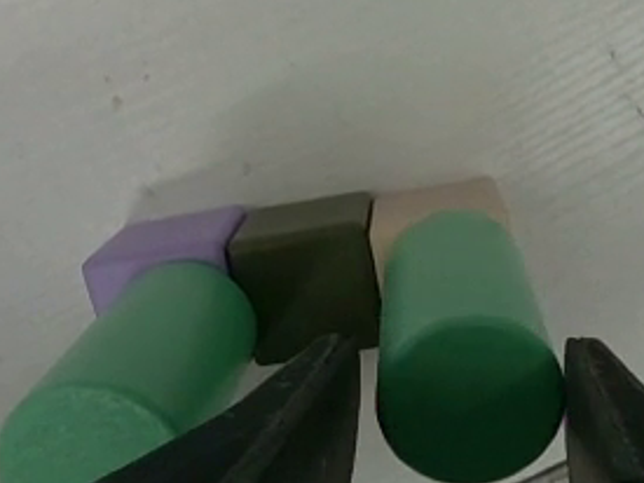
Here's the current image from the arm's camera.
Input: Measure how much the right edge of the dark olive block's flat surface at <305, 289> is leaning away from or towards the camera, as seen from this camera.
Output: 3° towards the camera
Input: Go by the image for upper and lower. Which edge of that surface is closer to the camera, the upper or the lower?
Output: the upper edge
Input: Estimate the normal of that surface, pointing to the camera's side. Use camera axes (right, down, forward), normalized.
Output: (-0.03, 0.24, -0.97)
